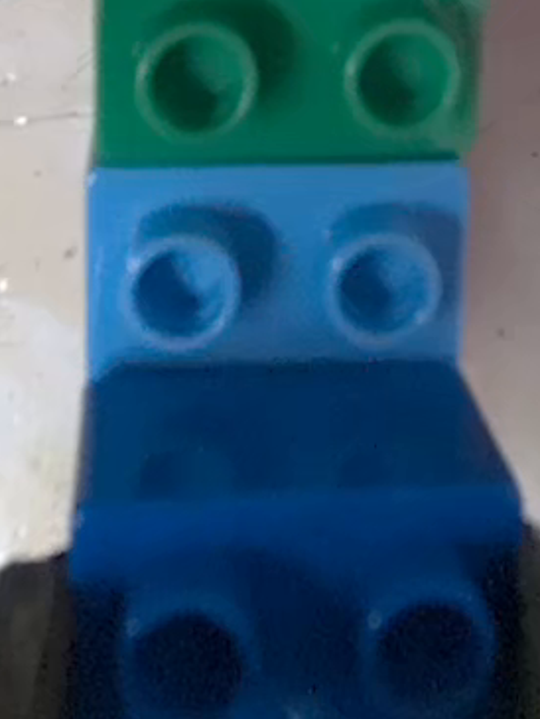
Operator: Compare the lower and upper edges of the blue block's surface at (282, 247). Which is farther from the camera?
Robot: the lower edge
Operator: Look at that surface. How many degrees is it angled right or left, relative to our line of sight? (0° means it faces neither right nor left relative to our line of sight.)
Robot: 3° right
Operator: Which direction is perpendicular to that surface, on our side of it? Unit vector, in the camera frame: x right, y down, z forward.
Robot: x=0.04, y=0.34, z=-0.94
